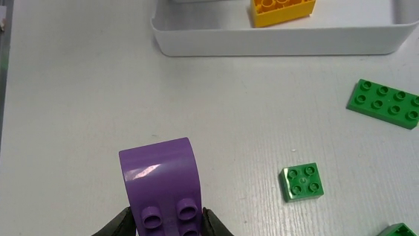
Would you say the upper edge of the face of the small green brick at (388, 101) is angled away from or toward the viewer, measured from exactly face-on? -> Away from the viewer.
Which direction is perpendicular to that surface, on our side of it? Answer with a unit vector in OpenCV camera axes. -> (-0.13, -0.40, -0.91)
